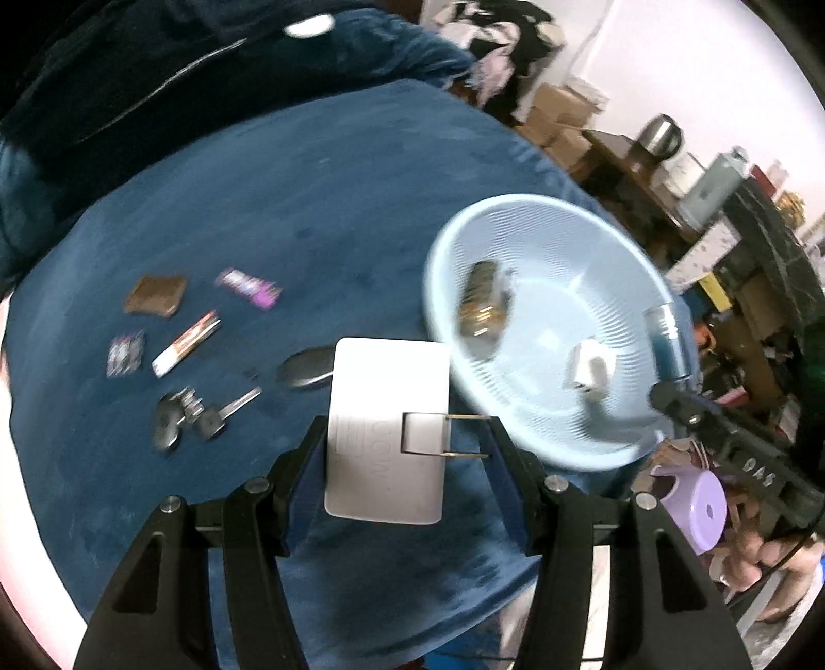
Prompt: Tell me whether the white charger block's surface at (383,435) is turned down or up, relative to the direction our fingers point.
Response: Up

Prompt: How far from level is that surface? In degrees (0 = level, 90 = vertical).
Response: 12°

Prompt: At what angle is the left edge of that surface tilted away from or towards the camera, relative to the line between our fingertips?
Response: 0°

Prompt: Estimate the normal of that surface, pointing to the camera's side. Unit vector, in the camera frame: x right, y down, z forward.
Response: x=0.02, y=-0.28, z=-0.96

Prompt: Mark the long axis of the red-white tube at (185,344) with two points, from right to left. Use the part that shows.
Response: (218,315) and (154,373)

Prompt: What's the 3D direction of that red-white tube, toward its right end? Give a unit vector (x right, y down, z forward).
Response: x=0.67, y=-0.61, z=0.41

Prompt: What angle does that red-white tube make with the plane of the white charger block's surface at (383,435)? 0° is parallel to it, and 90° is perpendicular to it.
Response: 12°

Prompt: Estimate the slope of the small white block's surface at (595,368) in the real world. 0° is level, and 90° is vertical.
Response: 5°

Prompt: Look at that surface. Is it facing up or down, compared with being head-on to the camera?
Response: Up

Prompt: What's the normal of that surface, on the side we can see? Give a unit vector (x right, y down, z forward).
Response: x=0.04, y=-0.40, z=-0.92

